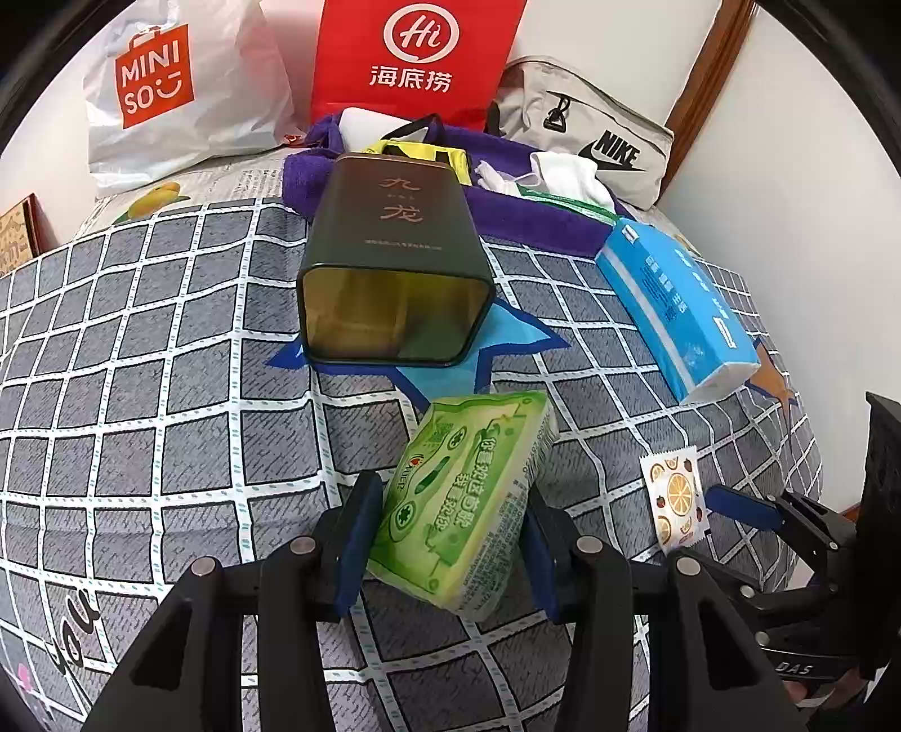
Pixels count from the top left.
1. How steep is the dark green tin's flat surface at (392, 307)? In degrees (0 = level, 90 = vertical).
88 degrees
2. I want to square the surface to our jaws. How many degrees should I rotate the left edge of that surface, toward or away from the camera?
turn it away from the camera by 6 degrees
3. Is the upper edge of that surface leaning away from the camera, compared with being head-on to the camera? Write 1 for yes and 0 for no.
0
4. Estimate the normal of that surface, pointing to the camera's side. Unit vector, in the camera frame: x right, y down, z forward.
(0.12, 0.83, -0.54)
